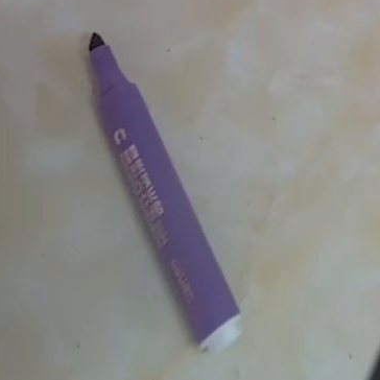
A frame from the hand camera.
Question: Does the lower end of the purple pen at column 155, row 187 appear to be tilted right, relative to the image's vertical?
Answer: yep

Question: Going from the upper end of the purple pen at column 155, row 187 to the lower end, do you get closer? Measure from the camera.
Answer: yep

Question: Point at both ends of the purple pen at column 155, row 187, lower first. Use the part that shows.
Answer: column 225, row 347 and column 89, row 36

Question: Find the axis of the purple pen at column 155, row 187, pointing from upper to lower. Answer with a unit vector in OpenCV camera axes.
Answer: x=0.47, y=0.85, z=-0.24

